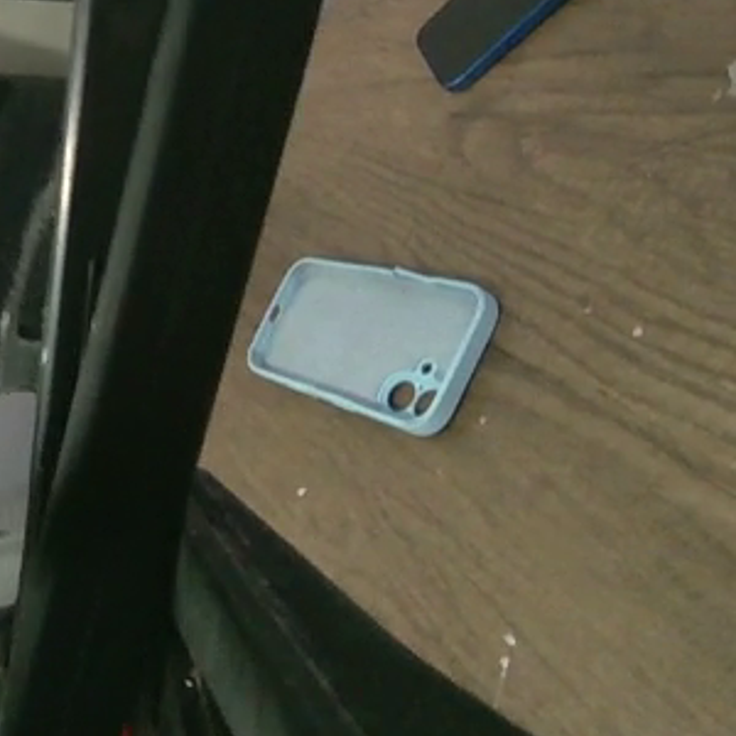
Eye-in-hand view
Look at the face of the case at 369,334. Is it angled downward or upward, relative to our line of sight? upward
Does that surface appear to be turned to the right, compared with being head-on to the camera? nope
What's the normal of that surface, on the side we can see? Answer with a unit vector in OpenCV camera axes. [-0.68, -0.39, -0.62]
